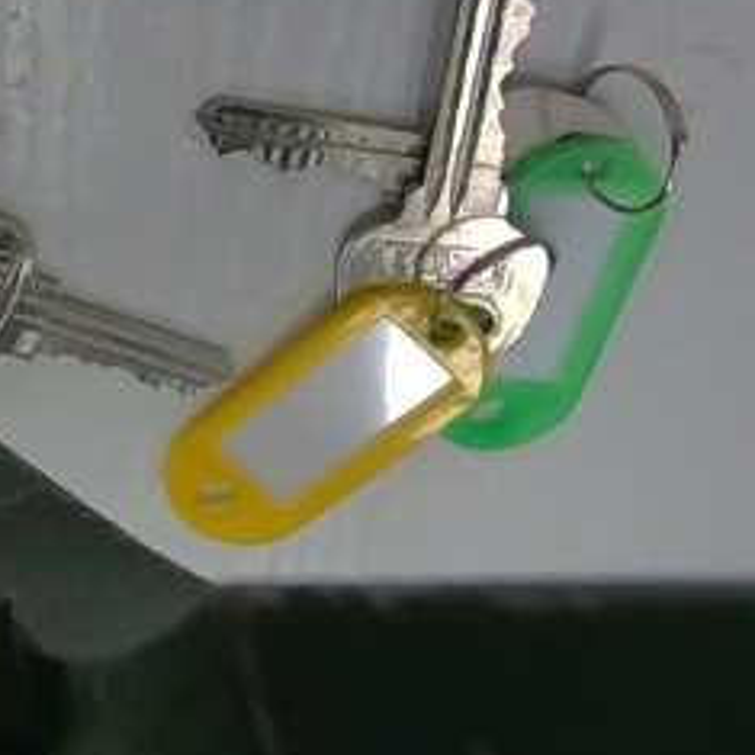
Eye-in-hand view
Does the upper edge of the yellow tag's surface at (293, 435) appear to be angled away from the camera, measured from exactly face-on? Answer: No.
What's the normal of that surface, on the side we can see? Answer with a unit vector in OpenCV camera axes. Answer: [0.25, 0.54, -0.80]
